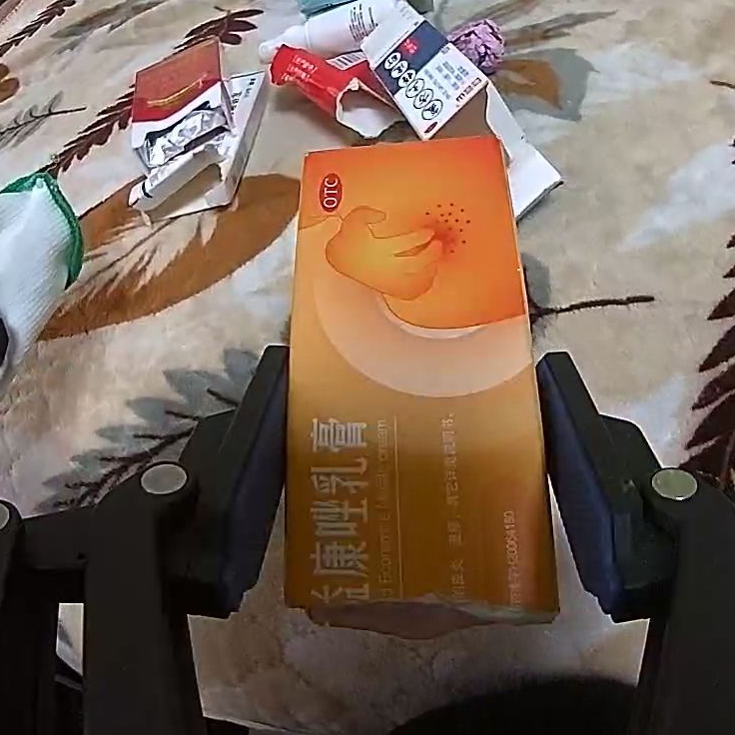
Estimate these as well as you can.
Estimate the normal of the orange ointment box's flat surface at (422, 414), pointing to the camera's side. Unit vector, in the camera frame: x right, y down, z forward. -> [-0.11, -0.35, -0.93]
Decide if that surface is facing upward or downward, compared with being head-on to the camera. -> up
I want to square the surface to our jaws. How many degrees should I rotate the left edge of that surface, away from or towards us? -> turn it 3 degrees towards us
